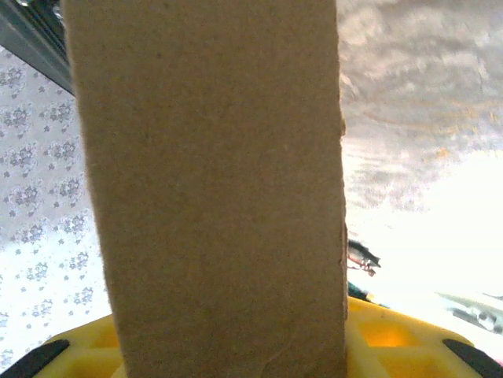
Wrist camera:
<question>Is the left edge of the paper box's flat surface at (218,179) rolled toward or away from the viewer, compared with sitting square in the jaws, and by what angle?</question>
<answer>9 degrees toward the viewer</answer>
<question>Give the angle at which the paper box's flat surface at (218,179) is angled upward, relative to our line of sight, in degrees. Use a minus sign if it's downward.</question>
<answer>-4</answer>
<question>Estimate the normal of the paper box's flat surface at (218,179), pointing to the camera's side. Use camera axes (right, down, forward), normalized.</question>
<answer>[0.16, 0.10, -0.98]</answer>
